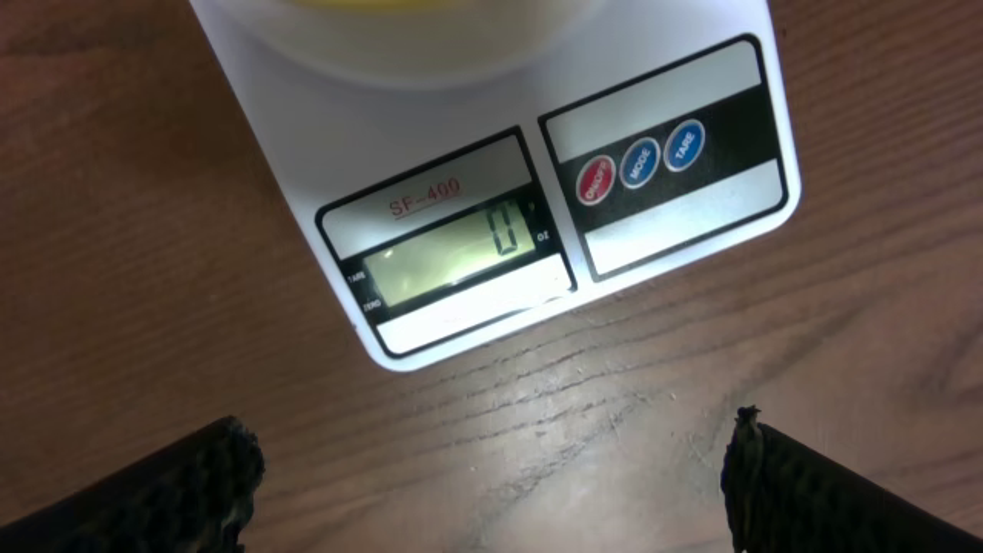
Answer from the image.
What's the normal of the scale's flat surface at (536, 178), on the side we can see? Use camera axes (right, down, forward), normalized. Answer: (0.05, 0.31, -0.95)
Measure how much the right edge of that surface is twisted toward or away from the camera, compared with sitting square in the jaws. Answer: 3 deg away
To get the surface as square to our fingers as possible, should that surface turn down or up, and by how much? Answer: turn it 8 deg down
